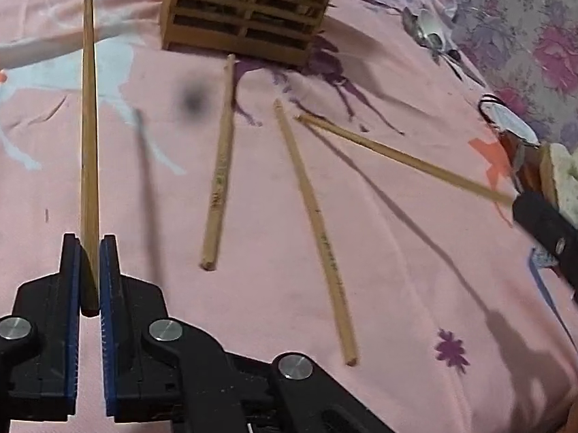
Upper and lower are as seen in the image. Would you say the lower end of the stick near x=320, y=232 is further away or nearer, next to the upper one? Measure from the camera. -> nearer
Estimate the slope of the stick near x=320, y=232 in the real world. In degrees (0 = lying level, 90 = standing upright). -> 0 deg
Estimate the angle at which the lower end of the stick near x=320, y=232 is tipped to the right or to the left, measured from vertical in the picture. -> 16 deg to the right
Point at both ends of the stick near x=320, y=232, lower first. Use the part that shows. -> x=352, y=366 and x=274, y=101
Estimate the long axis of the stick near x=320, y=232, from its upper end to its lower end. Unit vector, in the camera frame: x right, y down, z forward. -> x=0.23, y=0.79, z=-0.57
